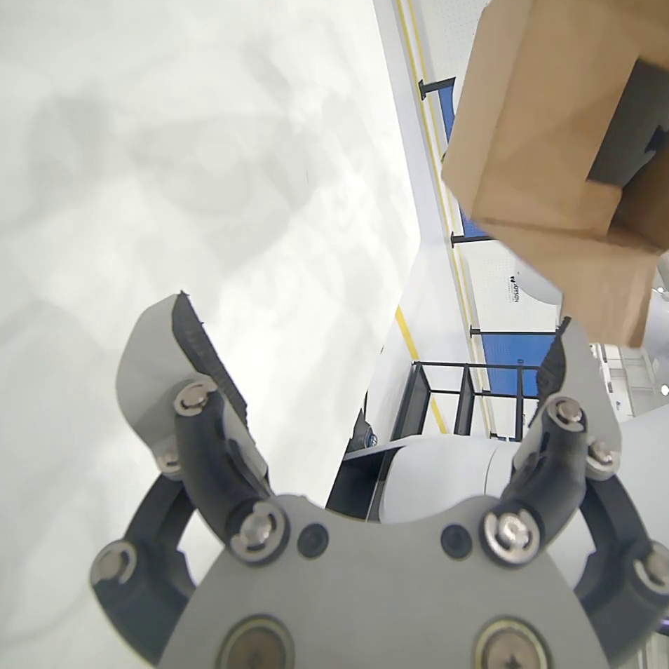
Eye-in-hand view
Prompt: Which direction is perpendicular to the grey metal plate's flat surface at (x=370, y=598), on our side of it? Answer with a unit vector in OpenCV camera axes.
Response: (-0.07, -0.77, -0.63)

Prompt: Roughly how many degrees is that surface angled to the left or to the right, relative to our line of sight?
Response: 1° left

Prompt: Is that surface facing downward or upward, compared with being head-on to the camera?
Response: up

